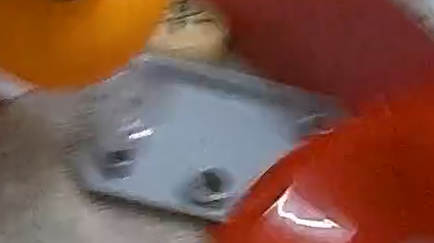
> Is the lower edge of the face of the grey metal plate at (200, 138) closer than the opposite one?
yes
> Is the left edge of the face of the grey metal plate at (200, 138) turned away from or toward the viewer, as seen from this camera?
toward the viewer
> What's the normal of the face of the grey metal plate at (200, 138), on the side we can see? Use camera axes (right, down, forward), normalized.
[0.17, -0.64, -0.75]
